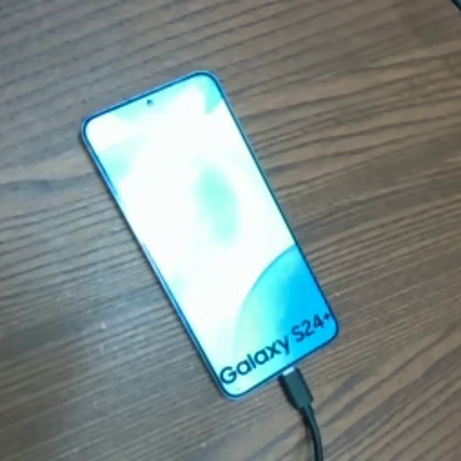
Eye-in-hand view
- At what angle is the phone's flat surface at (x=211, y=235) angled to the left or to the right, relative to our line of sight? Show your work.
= Normal (right, down, forward): x=0.21, y=-0.12, z=-0.97
Result: 11 degrees right
